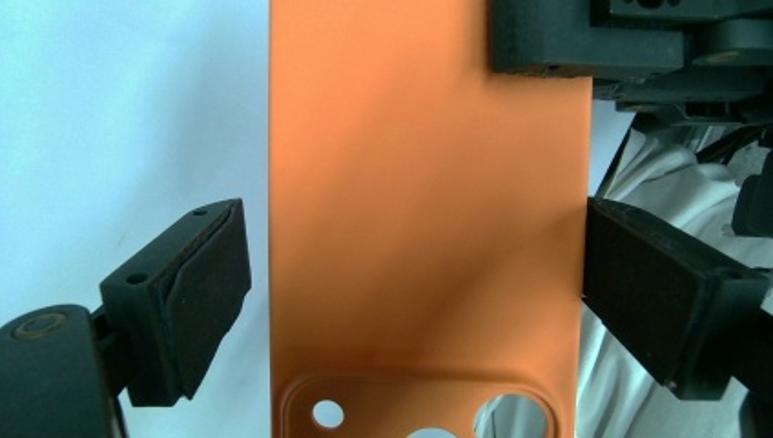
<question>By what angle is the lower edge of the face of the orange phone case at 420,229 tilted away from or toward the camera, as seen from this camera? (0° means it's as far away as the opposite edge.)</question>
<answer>Away by 5 degrees.</answer>
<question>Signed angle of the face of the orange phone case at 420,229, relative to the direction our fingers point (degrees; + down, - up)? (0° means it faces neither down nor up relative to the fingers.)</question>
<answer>-14</answer>
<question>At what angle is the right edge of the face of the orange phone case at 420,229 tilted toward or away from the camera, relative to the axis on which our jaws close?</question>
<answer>Away by 1 degree.</answer>
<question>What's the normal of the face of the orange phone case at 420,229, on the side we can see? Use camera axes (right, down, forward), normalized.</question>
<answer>(0.01, 0.06, -1.00)</answer>
